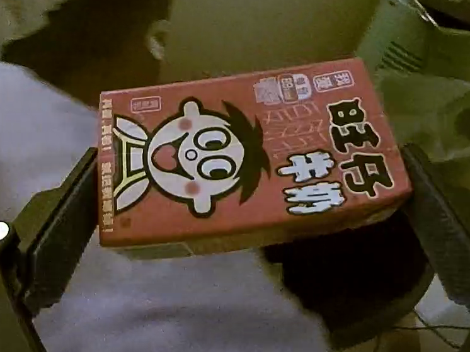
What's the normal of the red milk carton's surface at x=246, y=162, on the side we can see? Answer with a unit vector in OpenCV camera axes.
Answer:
(-0.03, -0.32, -0.95)
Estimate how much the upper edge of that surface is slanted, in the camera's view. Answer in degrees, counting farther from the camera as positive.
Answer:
21
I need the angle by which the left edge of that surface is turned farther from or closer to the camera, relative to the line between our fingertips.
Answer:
0°
